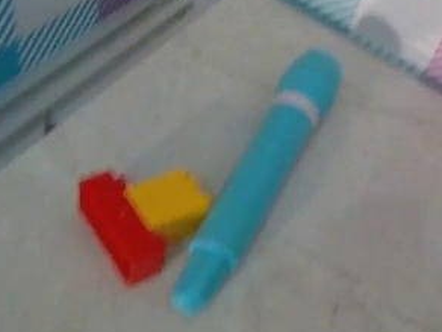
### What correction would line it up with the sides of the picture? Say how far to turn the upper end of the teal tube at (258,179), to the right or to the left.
Turn it 29 degrees to the left.

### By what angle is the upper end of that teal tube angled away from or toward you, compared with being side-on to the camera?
35 degrees away from me.

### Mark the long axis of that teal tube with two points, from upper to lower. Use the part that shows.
(328,53) and (184,313)

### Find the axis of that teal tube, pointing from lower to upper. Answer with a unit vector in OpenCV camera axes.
[0.43, -0.72, 0.54]

